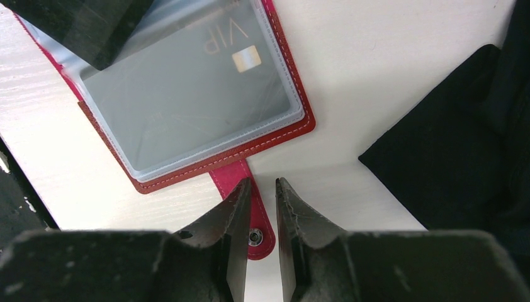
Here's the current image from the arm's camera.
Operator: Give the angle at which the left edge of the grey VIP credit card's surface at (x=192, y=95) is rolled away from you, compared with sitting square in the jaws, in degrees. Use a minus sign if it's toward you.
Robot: 0
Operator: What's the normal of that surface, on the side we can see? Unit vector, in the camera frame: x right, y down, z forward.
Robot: (0.00, 0.36, -0.93)
